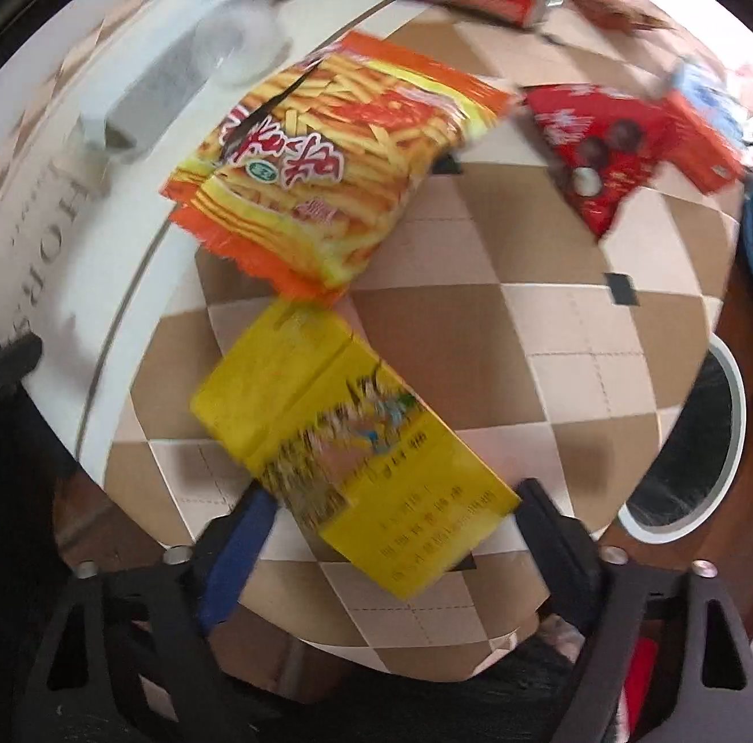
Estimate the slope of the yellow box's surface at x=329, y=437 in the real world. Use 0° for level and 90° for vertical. 2 degrees
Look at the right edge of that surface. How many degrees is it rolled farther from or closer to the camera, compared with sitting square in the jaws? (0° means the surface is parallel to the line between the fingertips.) closer to the camera by 4 degrees
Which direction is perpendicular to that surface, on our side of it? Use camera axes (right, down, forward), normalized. (-0.11, -0.03, -0.99)
